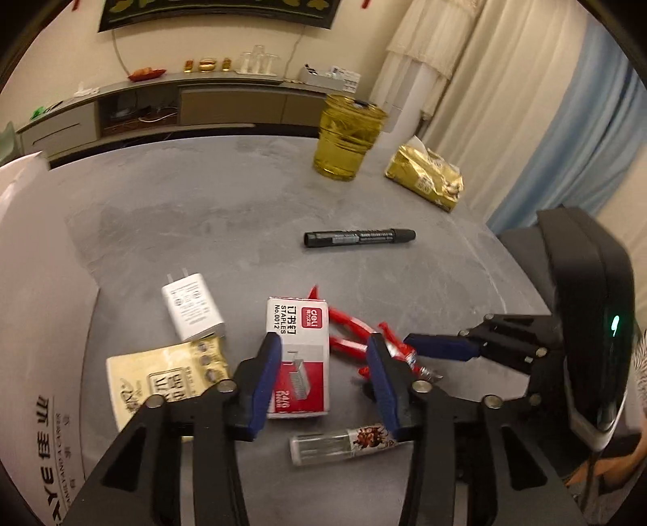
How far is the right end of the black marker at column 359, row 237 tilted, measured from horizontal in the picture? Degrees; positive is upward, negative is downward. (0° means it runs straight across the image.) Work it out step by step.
Ends: right column 415, row 234; left column 303, row 241
Result: 3
